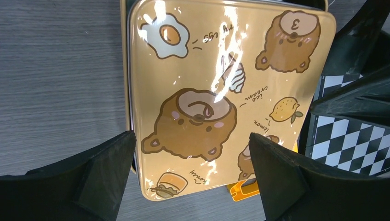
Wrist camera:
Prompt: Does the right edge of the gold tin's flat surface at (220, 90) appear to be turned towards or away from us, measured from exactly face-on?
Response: Away

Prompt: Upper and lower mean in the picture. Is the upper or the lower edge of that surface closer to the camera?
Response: Upper

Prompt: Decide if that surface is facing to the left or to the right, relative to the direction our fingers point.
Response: Right

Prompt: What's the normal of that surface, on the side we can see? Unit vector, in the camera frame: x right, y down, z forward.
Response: x=0.32, y=0.43, z=-0.84

